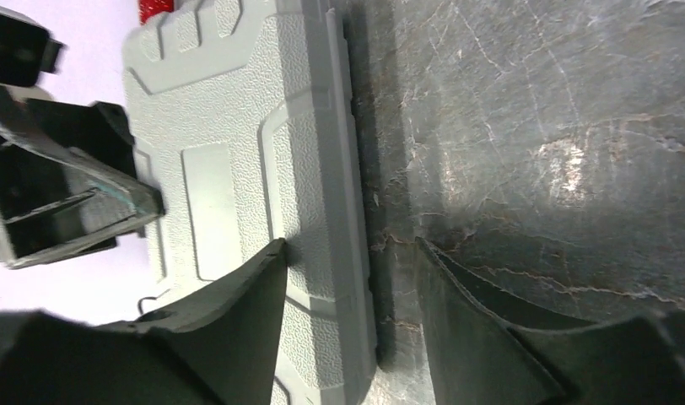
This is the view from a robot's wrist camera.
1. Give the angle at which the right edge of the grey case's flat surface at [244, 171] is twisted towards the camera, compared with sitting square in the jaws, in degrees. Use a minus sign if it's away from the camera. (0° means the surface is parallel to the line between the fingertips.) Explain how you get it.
Normal (right, down, forward): (-0.58, 0.11, -0.81)
Line between the fingertips: (1.00, 0.00, -0.04)
Result: 33
